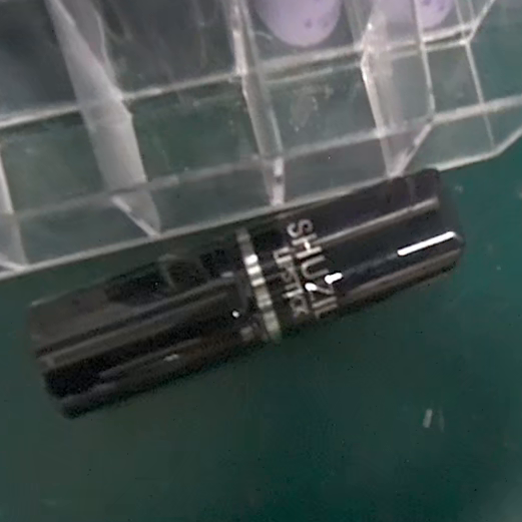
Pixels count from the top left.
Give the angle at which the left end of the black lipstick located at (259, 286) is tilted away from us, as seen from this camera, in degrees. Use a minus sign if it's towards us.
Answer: 1
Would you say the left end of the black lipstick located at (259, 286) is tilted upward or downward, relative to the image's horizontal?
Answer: down
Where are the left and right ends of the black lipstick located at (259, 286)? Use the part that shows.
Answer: (38, 368) and (455, 213)
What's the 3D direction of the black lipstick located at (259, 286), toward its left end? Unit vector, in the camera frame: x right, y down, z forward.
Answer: [-0.94, 0.34, 0.01]
